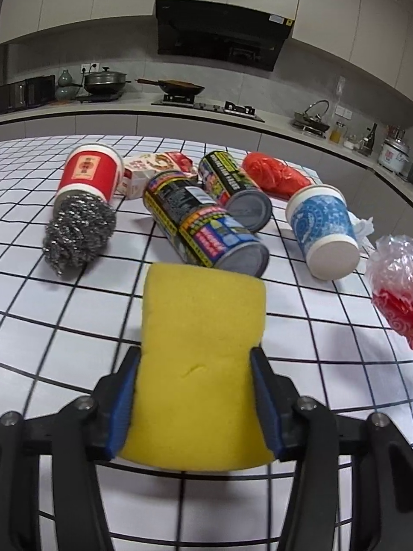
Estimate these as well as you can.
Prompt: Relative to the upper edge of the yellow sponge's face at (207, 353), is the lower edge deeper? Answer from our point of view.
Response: no

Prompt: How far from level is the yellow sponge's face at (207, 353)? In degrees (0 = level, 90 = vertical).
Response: 10°

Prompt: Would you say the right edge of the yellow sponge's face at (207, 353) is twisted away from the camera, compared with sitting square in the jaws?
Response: yes

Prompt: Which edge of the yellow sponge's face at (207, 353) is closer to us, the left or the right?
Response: left

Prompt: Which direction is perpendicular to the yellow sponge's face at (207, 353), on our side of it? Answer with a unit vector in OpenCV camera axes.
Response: (0.19, -0.60, -0.78)

